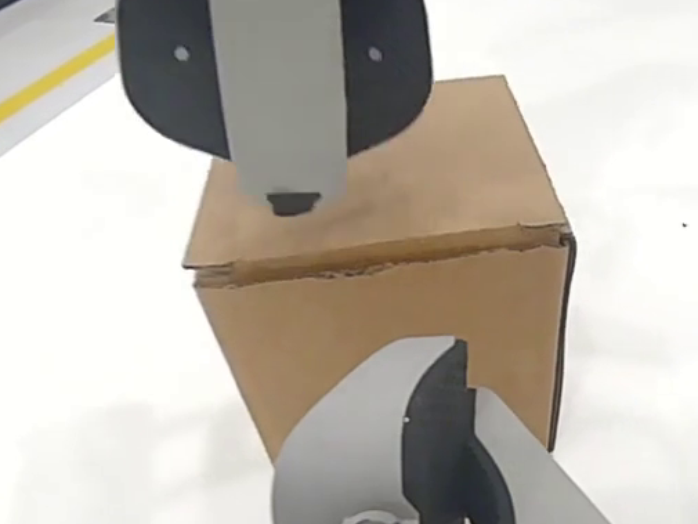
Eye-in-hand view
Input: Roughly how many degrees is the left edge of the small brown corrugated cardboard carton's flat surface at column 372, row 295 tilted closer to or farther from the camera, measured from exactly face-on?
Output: 1° farther
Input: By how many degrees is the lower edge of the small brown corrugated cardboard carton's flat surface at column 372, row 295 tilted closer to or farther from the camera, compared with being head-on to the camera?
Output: 30° farther
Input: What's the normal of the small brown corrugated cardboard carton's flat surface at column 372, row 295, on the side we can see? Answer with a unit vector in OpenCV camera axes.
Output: [-0.04, 0.46, -0.89]
